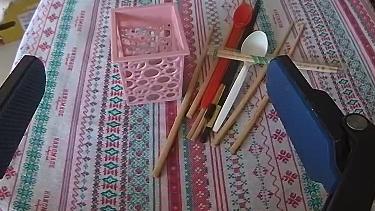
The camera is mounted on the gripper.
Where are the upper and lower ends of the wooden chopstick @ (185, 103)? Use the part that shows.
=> (213, 27) and (154, 177)
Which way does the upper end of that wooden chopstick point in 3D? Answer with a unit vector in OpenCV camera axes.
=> [0.30, -0.83, 0.47]
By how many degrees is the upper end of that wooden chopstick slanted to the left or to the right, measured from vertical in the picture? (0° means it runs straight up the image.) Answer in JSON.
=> {"direction": "right", "degrees": 21}
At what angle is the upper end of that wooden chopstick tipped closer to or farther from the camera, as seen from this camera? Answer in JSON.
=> {"direction": "farther", "degrees": 31}
